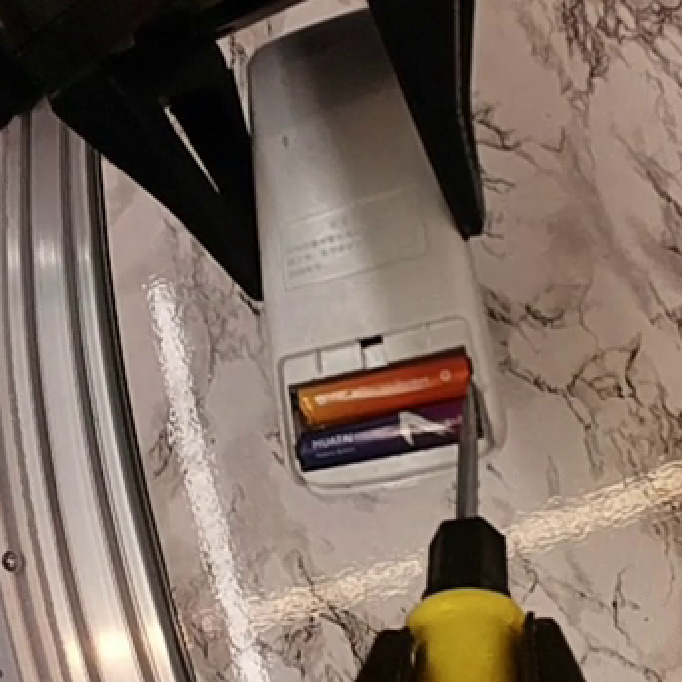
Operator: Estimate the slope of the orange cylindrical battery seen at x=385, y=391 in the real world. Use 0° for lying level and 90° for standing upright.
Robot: 12 degrees.
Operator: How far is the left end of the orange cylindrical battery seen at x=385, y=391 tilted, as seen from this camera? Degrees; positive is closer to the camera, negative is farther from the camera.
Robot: -14
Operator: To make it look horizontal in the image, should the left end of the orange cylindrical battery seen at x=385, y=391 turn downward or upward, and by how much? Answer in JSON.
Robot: {"turn": "up", "degrees": 12}
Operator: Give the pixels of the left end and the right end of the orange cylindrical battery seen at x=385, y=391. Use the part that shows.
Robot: x=298, y=409 and x=471, y=373
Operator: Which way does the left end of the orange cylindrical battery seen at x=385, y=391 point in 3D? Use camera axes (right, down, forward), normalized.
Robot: x=-0.94, y=0.22, z=0.28
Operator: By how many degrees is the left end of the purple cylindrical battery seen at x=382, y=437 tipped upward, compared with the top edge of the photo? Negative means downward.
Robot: -12
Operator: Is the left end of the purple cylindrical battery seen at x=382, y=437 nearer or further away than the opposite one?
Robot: Further away.
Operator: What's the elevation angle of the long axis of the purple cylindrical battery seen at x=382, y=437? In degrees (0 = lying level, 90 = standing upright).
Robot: 11 degrees.
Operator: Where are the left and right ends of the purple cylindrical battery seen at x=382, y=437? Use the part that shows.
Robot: x=298, y=454 and x=467, y=419
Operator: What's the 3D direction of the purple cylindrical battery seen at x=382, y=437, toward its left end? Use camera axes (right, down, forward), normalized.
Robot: x=-0.94, y=0.23, z=0.26
